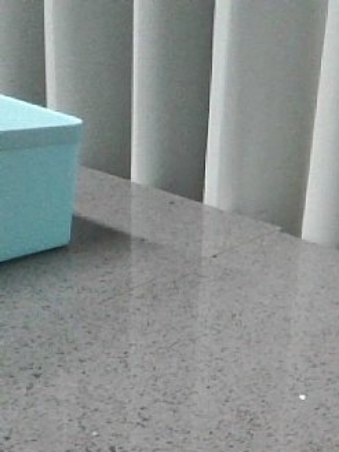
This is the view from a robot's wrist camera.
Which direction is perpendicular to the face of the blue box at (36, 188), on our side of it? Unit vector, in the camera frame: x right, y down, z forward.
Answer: [0.76, 0.32, -0.57]
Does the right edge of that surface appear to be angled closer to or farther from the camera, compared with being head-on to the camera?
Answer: Farther from the camera
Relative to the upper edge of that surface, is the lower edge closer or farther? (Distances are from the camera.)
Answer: Farther
